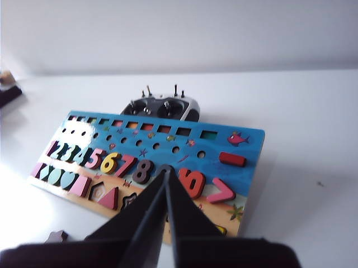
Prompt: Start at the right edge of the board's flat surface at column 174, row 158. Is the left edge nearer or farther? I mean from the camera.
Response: farther

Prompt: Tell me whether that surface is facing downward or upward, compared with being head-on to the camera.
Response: up

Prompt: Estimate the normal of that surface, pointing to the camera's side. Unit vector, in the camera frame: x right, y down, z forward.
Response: (-0.32, -0.52, -0.79)

